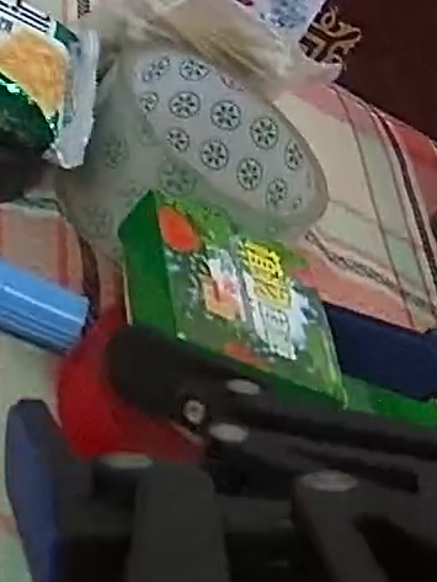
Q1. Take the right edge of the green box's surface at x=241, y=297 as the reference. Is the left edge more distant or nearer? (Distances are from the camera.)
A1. Nearer.

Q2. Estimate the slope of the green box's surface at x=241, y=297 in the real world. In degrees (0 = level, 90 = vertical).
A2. 4 degrees.

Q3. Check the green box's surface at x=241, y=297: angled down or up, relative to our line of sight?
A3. Up.

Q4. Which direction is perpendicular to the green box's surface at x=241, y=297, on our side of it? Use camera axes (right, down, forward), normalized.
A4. x=0.54, y=-0.62, z=-0.57

